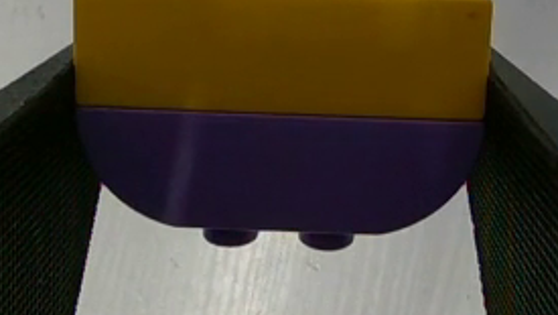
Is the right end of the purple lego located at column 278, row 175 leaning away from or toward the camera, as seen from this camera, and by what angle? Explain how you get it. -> Ends: right column 482, row 181; left column 71, row 168
Axis, left to right (right, down, forward): (1.00, 0.04, -0.05)
Result: 3 degrees toward the camera.
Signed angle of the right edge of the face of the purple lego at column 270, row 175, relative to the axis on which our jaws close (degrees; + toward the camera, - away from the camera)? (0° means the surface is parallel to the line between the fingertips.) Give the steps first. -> Normal (right, down, forward): (-0.07, 0.47, -0.88)
Line between the fingertips: (1.00, 0.02, -0.05)
Result: 1
